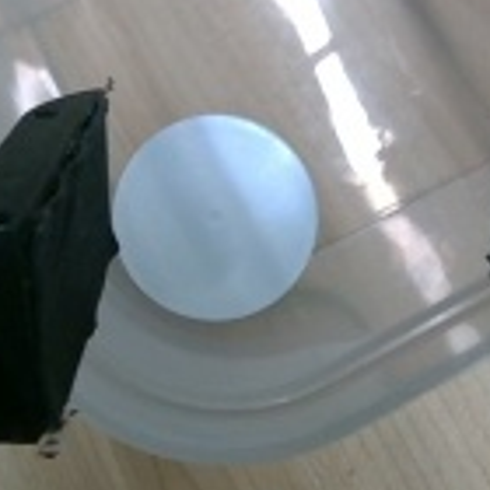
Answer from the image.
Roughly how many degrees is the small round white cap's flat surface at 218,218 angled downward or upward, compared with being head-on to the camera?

0 degrees

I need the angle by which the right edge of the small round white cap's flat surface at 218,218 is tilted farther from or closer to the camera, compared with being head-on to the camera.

0 degrees

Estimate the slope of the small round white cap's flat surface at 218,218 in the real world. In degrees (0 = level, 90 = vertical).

5 degrees

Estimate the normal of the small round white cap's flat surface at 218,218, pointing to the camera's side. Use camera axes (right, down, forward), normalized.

[0.03, 0.03, -1.00]

